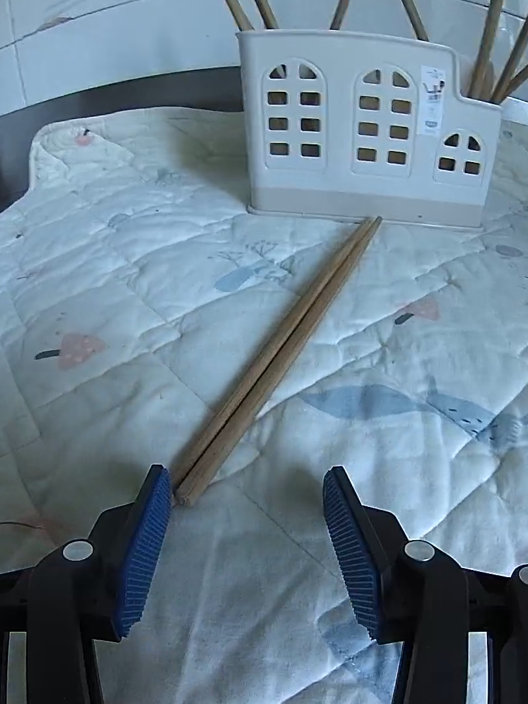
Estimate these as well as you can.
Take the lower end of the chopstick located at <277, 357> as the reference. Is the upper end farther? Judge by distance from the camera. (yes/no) Yes.
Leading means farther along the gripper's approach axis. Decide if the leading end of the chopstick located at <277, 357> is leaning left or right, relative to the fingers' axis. Right.
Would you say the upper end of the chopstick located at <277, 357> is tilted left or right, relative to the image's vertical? Right.
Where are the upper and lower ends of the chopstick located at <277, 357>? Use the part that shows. <376, 215> and <175, 499>
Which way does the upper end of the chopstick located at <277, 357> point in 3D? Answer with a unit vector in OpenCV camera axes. x=0.46, y=-0.61, z=0.64
